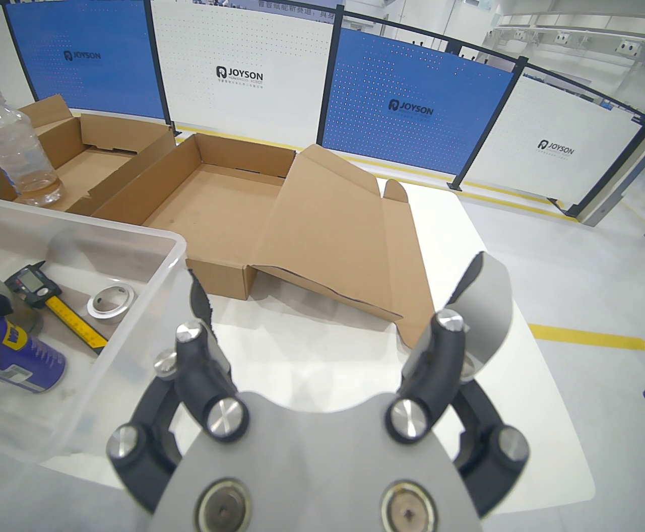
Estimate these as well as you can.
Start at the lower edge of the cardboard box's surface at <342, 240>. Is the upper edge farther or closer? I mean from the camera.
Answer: Farther.
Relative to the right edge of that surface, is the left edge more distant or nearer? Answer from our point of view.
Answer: Nearer.
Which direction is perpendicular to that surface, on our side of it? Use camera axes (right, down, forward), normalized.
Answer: x=0.45, y=-0.57, z=-0.69
